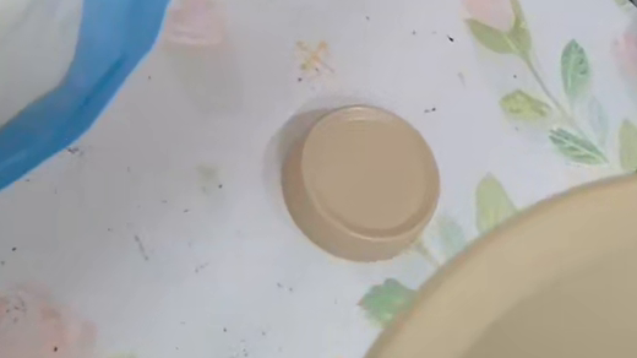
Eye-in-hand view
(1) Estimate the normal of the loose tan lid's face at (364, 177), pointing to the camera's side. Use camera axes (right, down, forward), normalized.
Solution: (0.33, -0.40, -0.85)
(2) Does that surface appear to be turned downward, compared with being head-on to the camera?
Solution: No.
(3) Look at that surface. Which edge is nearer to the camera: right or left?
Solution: Left.
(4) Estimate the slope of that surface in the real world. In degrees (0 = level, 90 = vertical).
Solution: 2°.
